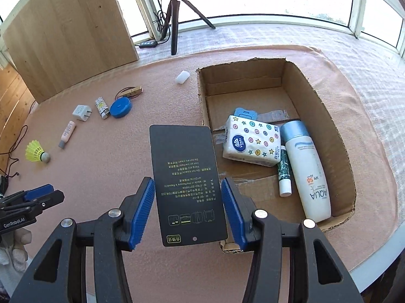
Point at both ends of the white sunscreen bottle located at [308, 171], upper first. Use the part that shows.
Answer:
[291, 121] and [318, 222]
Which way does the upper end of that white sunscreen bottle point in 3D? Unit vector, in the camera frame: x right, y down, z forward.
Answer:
x=-0.04, y=-0.87, z=0.48
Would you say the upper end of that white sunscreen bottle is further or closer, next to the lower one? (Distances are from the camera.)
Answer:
further
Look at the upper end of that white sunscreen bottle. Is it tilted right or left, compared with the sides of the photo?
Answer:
left
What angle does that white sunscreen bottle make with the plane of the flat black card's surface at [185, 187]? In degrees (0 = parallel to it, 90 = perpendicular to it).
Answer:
13 deg
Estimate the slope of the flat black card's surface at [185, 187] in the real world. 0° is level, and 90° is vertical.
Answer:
16 deg
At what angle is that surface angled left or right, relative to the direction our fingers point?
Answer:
2 deg left
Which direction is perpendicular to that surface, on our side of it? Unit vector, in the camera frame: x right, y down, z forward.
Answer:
x=0.07, y=-0.27, z=-0.96
